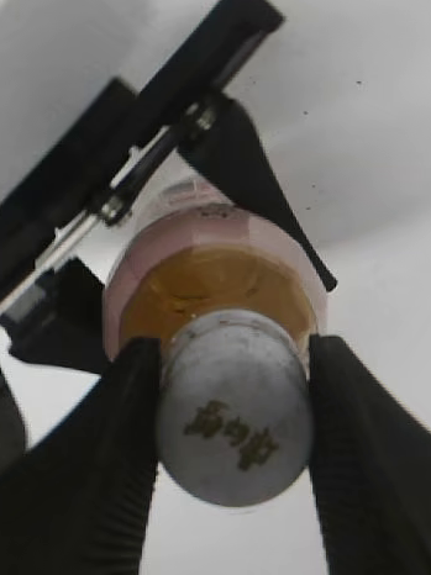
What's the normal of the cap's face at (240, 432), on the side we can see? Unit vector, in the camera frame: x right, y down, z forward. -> [0.00, 0.17, -0.99]
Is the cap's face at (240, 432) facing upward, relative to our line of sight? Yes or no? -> No
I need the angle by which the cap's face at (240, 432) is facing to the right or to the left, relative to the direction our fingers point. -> To the right by 1°
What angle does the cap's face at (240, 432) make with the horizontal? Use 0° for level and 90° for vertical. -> 3°
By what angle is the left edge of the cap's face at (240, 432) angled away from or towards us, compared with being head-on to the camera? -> Towards us by 3°
